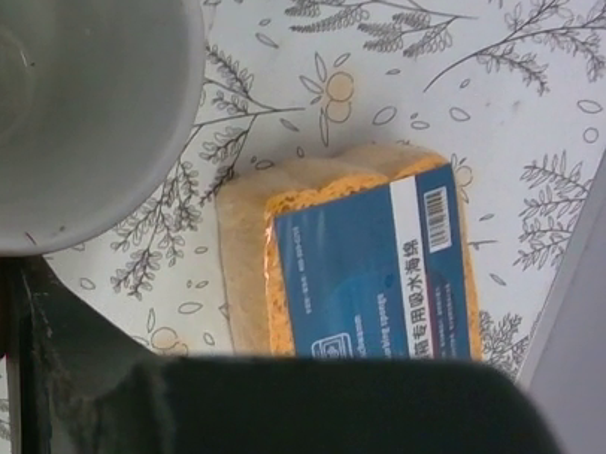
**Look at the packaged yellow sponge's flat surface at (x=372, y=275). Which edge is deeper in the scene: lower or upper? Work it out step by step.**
Normal (right, down, forward): x=0.54, y=0.26, z=-0.80
Result: lower

